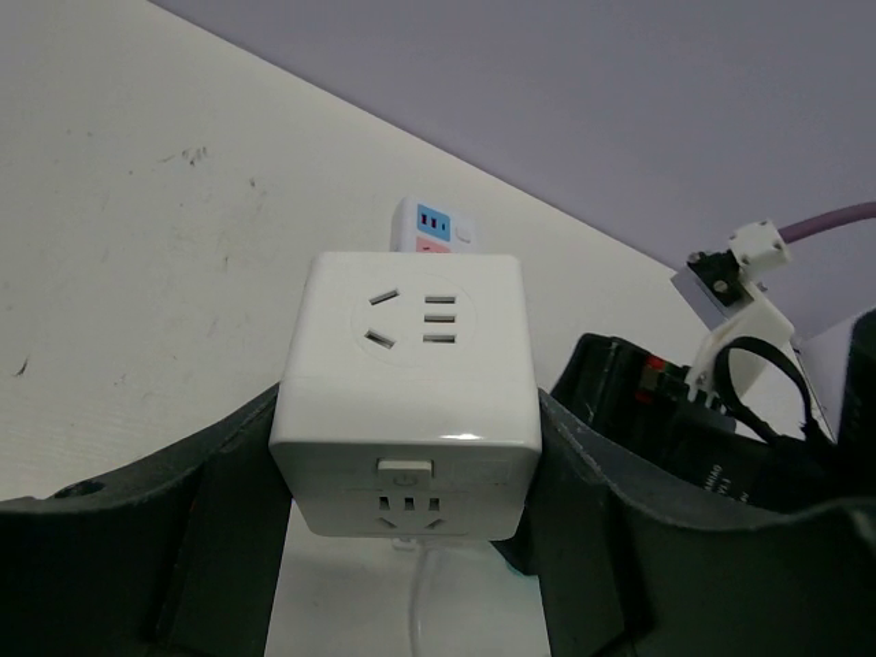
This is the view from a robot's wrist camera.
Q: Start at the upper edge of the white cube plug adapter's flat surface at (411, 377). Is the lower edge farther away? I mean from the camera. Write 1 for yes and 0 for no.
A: 0
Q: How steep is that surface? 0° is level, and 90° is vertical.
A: 29 deg
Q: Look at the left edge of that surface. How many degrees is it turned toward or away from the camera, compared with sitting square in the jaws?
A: 0 deg
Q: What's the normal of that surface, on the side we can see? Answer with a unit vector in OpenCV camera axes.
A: [0.01, -0.61, -0.79]
